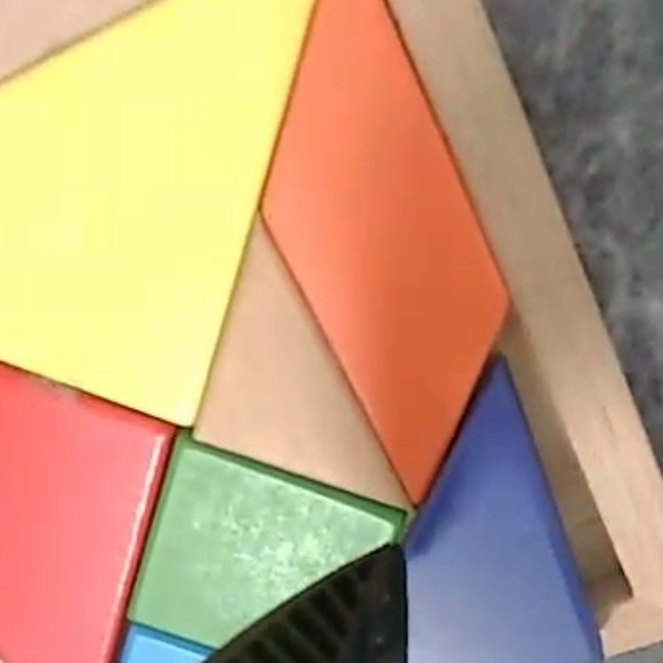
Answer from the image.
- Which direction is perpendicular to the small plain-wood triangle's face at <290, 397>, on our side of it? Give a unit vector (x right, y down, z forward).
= [-0.19, 0.31, -0.93]
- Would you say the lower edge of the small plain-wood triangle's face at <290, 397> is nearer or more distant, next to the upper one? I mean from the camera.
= More distant.
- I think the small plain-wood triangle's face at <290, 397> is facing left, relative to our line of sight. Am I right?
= Yes.
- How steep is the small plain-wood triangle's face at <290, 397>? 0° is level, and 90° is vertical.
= 1 degree.
